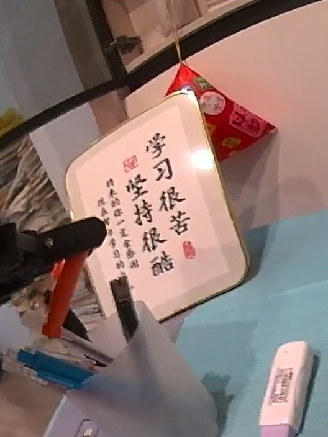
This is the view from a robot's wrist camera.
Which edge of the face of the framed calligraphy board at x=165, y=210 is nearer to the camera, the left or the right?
The right edge.

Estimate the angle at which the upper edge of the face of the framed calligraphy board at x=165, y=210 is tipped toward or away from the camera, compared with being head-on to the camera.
Away from the camera by 5 degrees.

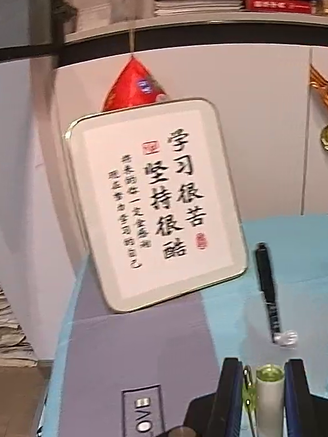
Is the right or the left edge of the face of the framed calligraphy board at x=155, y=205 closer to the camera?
The left edge.

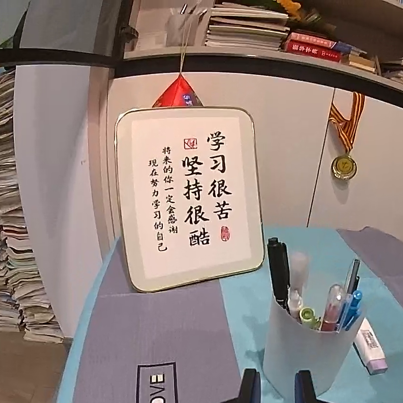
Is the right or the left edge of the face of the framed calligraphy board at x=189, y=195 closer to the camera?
The left edge.

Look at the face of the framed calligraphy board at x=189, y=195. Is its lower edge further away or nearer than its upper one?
Nearer.

